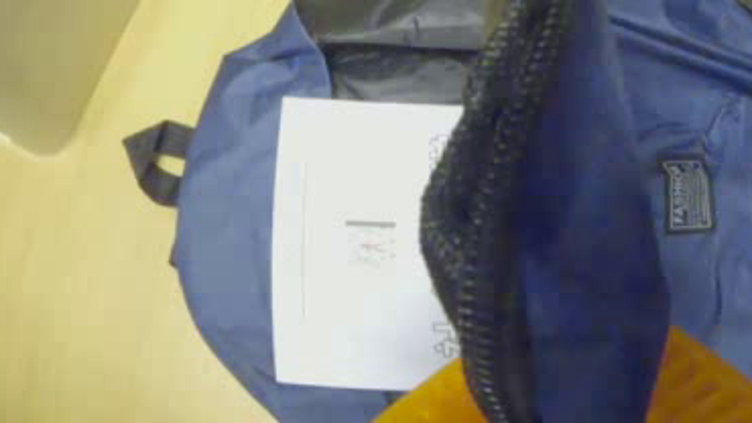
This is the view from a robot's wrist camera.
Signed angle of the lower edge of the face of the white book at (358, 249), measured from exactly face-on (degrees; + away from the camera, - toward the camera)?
-1

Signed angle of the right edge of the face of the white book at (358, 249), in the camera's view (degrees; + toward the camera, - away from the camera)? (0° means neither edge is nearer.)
6

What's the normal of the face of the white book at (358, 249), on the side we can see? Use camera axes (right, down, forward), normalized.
x=-0.08, y=-0.08, z=-0.99

